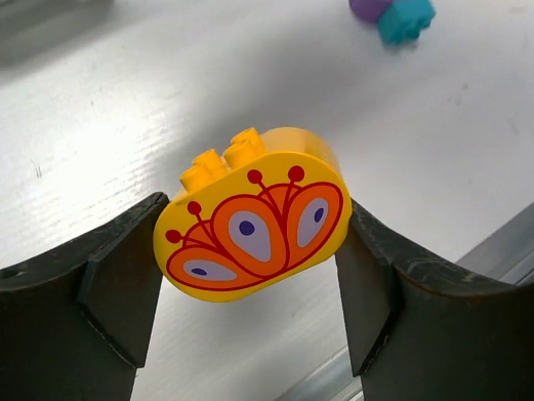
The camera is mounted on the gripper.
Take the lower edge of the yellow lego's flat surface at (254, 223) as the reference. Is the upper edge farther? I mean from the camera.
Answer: nope
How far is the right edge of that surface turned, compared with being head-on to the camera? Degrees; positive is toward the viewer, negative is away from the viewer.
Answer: -3
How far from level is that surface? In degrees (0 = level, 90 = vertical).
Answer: 40 degrees
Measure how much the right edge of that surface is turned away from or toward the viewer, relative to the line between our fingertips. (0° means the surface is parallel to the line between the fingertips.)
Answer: away by 4 degrees
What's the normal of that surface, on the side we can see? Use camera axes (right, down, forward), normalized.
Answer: [0.07, 0.52, -0.85]
